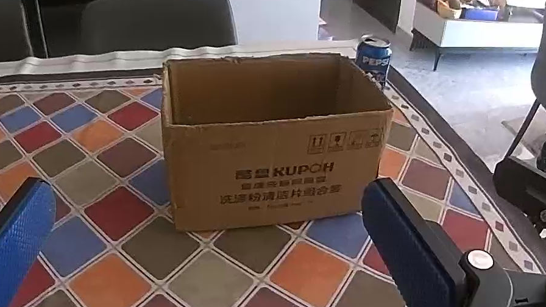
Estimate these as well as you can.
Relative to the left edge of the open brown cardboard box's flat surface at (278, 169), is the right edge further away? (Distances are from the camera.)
yep
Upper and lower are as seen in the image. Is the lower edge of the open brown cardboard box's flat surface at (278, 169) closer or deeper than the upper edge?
deeper
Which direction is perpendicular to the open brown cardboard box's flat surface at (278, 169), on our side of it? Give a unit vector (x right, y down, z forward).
(0.21, 0.64, -0.74)
